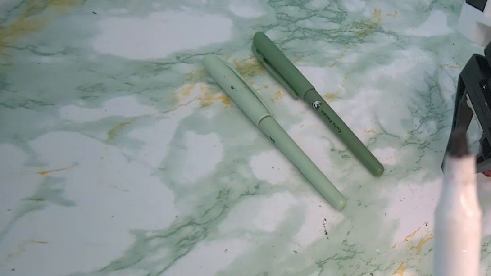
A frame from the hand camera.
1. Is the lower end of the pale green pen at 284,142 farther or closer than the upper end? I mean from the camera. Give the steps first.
Ends: lower 342,208; upper 206,54
Axis, upper to lower (right, down, forward): x=0.55, y=0.66, z=-0.51
Result: Closer.
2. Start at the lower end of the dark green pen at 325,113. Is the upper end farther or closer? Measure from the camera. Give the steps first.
Ends: upper 252,37; lower 383,172
Axis, lower to upper (right, down, forward): x=-0.59, y=-0.63, z=0.51
Result: Farther.
